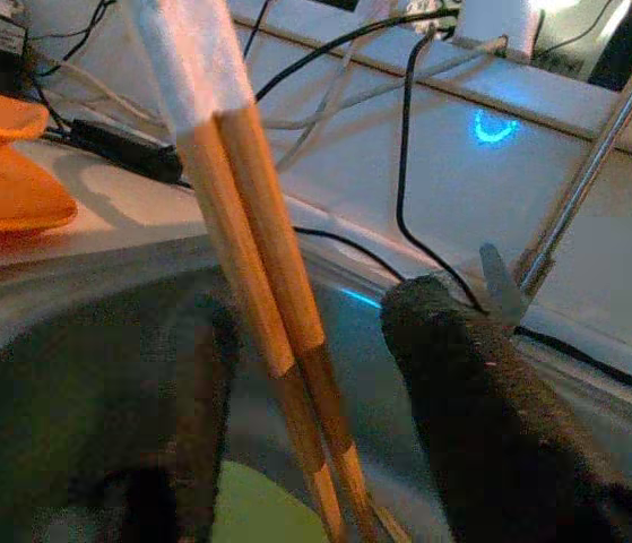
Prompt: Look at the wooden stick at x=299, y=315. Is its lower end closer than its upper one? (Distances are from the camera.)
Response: No

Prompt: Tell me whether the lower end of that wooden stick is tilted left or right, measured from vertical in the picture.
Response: Right

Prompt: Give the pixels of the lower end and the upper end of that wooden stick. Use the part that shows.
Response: x=372, y=541 and x=234, y=110

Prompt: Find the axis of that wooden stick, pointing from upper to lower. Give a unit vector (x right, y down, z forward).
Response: x=0.23, y=0.82, z=0.52

